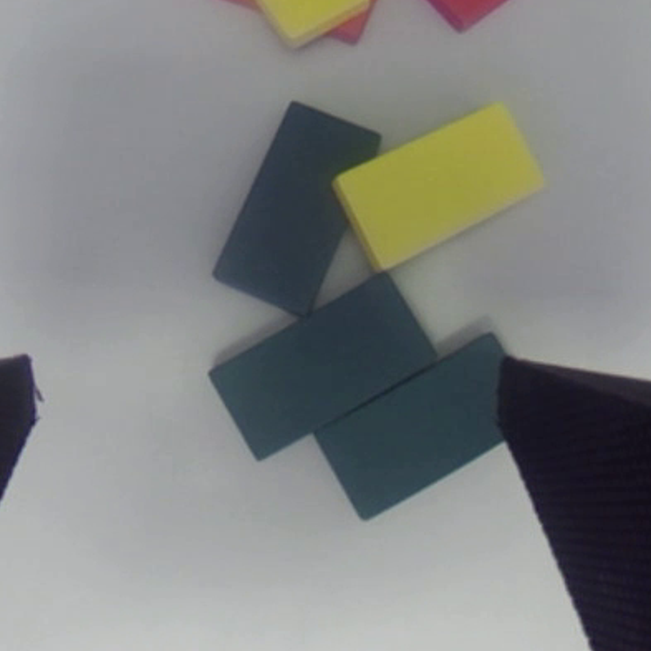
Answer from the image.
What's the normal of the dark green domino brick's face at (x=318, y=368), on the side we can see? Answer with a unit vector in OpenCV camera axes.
[0.04, -0.08, -1.00]
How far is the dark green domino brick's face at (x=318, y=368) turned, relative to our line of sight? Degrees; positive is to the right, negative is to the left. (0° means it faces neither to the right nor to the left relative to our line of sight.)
2
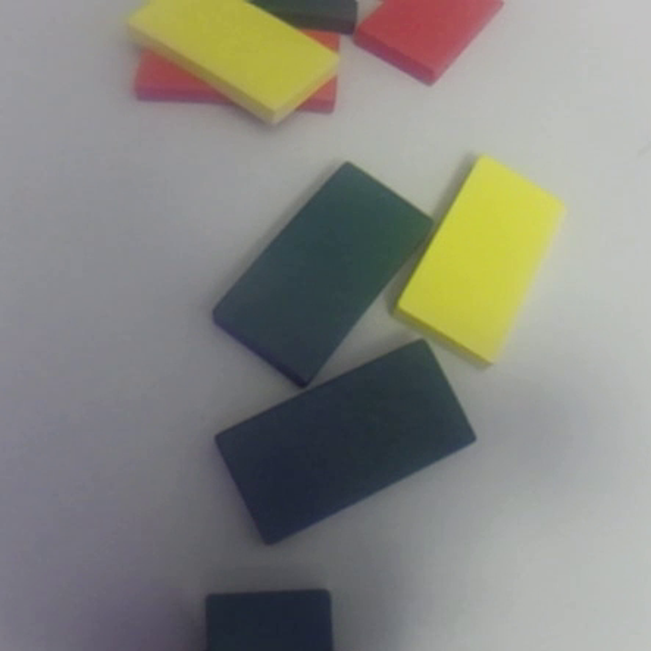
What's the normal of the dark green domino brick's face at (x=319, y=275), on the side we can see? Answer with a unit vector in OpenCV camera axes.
[0.10, -0.33, -0.94]
